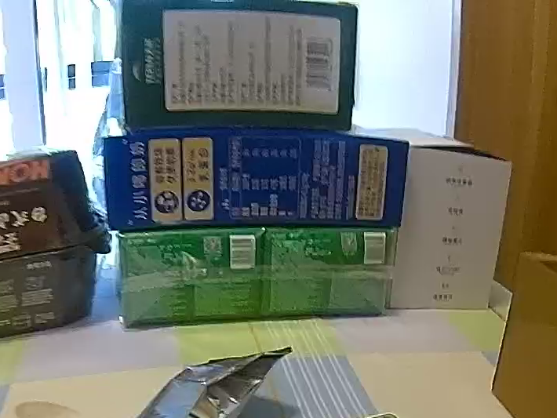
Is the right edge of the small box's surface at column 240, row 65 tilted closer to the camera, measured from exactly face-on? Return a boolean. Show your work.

Normal (right, down, forward): [0.24, 0.22, -0.95]
Result: false

